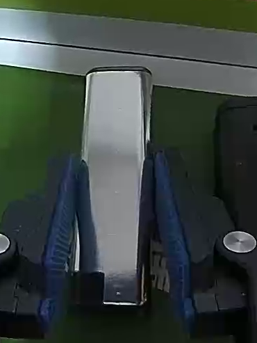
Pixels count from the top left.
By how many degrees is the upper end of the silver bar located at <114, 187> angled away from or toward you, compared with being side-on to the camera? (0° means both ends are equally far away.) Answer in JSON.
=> {"direction": "away", "degrees": 18}
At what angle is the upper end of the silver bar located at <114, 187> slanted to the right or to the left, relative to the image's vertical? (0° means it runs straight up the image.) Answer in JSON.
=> {"direction": "right", "degrees": 3}
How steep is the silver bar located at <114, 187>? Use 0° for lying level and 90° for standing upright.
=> 1 degree
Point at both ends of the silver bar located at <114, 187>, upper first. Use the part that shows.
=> <119, 68> and <108, 305>
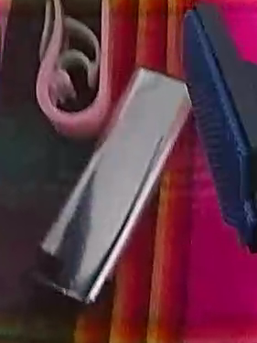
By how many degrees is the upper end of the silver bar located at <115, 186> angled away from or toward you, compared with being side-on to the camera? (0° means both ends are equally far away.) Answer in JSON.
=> {"direction": "away", "degrees": 10}
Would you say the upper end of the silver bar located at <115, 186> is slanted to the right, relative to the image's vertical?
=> yep
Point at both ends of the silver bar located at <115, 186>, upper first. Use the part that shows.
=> <168, 74> and <59, 294>
